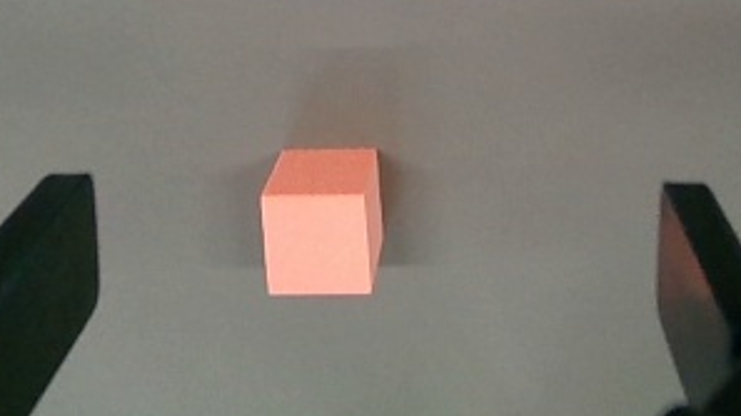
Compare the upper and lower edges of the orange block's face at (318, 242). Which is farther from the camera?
lower
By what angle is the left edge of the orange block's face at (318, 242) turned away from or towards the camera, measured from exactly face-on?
10° away
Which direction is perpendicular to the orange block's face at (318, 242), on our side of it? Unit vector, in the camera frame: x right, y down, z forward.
x=-0.10, y=0.45, z=-0.88
